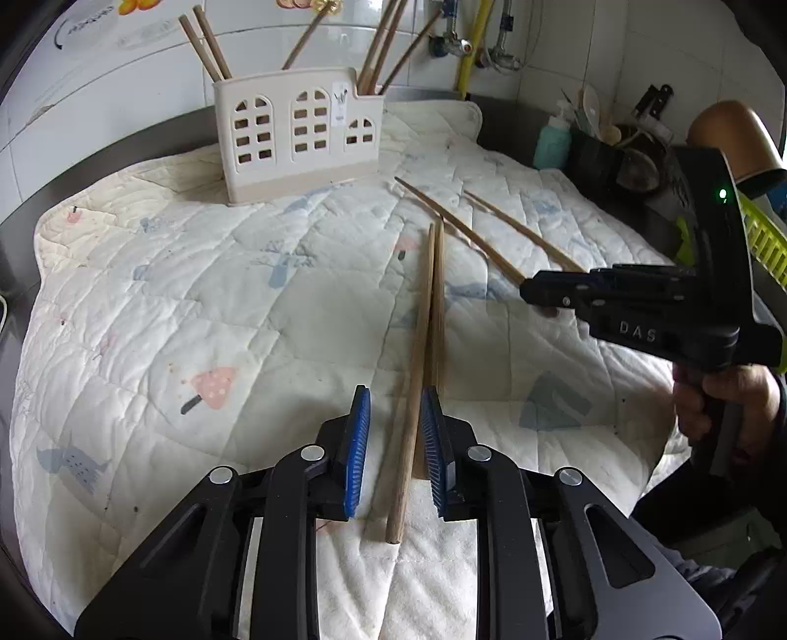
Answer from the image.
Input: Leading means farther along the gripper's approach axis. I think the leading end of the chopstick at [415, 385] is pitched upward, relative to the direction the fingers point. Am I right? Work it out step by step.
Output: Ends: upper [432, 223]; lower [393, 543]
Axis, lower to upper (right, down, forward): (0.15, -0.71, 0.69)
Fingers: (0.00, -0.27, 0.96)
Result: yes
